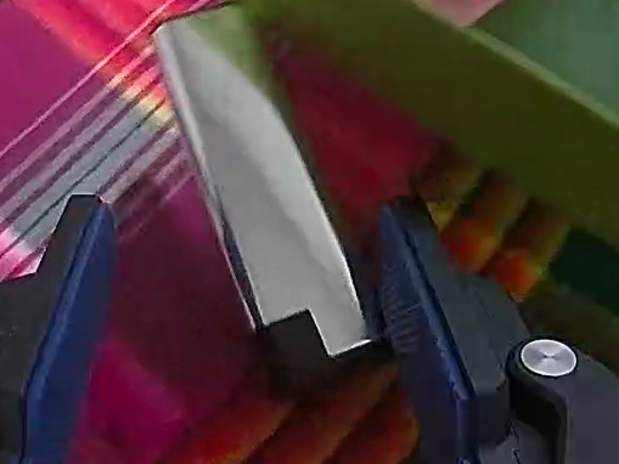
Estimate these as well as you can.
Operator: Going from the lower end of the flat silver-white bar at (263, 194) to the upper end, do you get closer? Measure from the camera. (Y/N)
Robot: N
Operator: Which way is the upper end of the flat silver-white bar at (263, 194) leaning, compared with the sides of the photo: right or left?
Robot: Left
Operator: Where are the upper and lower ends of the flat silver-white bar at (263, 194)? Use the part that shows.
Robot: (192, 11) and (335, 374)
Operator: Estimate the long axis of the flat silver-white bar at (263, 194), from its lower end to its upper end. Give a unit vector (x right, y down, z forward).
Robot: [-0.37, -0.91, 0.20]
